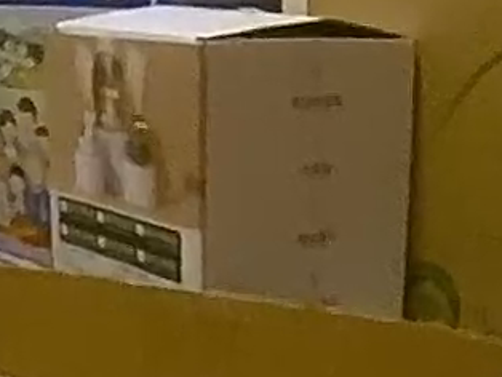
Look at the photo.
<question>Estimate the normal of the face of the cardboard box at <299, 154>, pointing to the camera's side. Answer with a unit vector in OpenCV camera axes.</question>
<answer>x=0.63, y=0.15, z=-0.76</answer>
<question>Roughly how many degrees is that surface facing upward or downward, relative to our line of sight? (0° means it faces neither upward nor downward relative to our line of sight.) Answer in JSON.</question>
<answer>{"direction": "down", "degrees": 10}</answer>
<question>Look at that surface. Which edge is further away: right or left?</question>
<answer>the right edge</answer>
